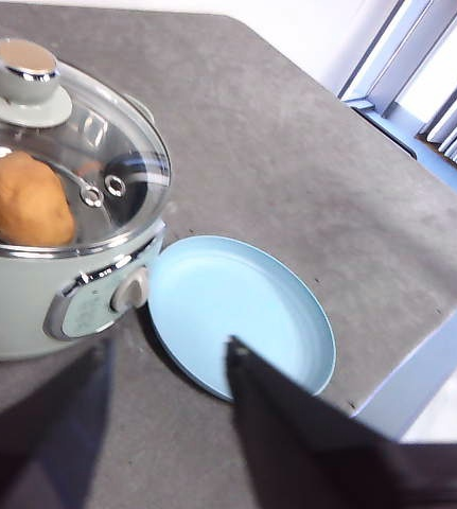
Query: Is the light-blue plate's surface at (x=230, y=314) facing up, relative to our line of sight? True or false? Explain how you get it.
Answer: Normal (right, down, forward): (0.42, -0.65, -0.63)
Result: true
